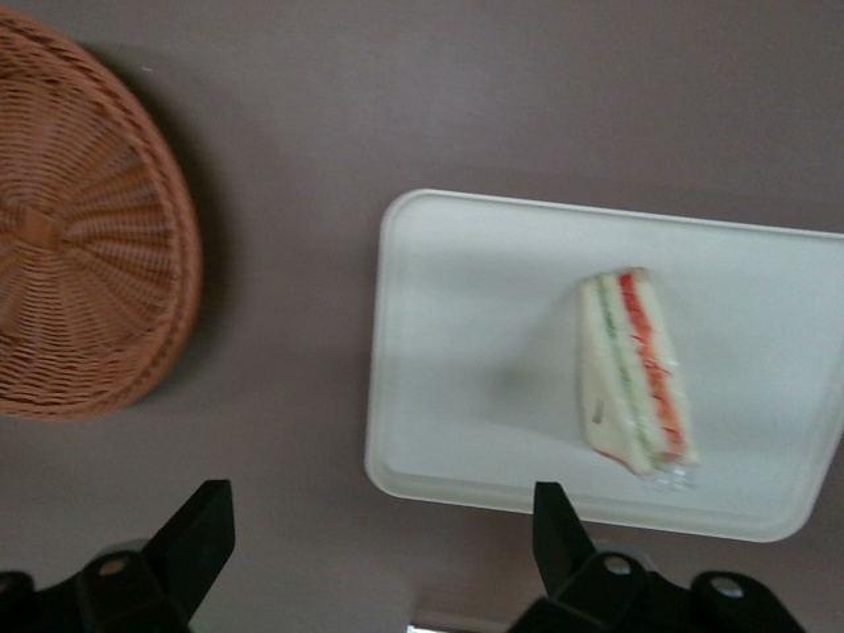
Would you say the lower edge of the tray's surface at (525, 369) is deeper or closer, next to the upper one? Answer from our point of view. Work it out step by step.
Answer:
Normal (right, down, forward): [-0.08, 0.28, -0.96]
Result: deeper
